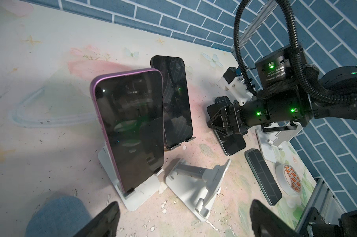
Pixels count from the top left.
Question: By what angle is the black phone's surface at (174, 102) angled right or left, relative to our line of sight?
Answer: 37° right

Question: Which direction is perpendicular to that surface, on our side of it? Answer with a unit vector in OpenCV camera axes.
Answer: [0.62, 0.02, -0.79]

